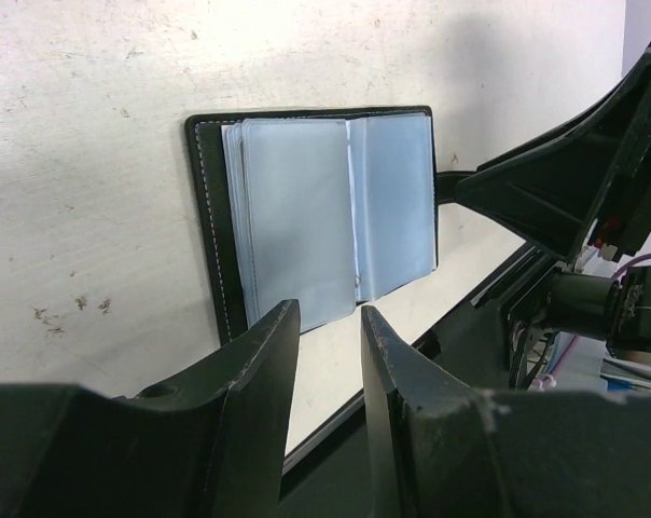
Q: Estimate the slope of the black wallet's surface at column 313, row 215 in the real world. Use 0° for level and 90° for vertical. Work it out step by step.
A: Normal (right, down, forward): (0.65, 0.16, -0.74)
Up: (0.68, 0.14, -0.72)
Result: 2 degrees.
